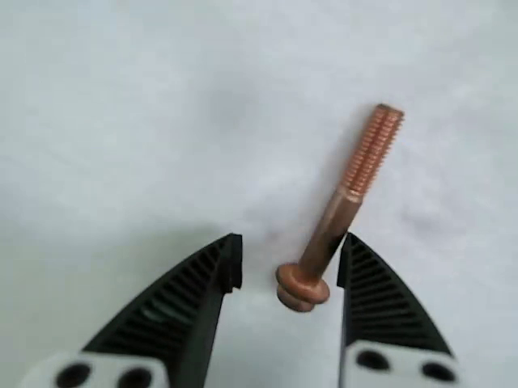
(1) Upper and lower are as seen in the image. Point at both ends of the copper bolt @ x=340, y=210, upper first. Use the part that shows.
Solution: x=392, y=107 and x=290, y=309
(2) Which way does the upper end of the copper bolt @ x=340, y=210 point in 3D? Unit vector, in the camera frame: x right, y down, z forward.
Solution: [0.33, -0.85, -0.42]
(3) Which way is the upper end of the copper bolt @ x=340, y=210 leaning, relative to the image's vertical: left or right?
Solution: Right
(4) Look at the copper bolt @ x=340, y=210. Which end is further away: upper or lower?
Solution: The lower end
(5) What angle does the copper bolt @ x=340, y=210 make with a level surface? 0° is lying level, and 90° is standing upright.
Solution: 0 degrees
